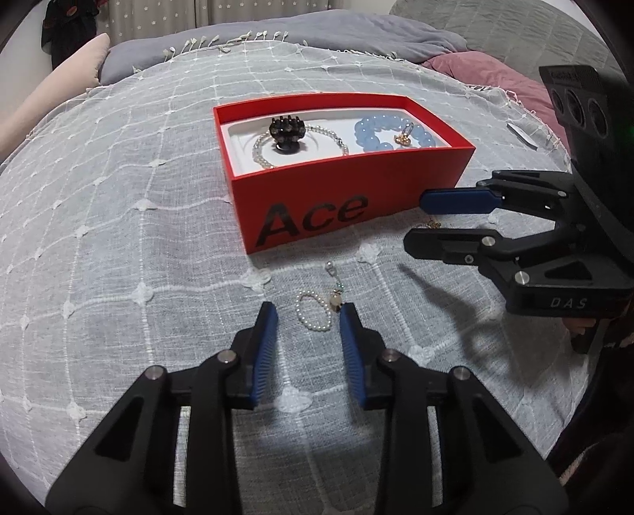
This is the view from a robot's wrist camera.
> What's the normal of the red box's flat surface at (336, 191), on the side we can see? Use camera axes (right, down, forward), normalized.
x=0.40, y=0.79, z=-0.47
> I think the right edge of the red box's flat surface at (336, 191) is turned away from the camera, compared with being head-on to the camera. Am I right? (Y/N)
Y
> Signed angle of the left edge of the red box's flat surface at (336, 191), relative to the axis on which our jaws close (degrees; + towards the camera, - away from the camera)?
22
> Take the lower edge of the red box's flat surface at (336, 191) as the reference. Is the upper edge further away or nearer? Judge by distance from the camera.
nearer
